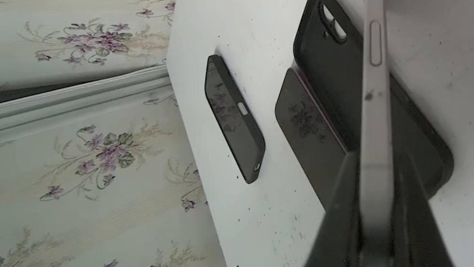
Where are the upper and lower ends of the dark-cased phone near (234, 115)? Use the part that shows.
(209, 56) and (259, 177)
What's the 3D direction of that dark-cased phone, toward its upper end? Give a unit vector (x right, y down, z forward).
[-0.41, -0.84, 0.36]
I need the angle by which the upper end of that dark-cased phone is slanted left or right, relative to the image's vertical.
left by 22 degrees
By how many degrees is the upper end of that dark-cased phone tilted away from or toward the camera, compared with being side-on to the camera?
away from the camera by 24 degrees
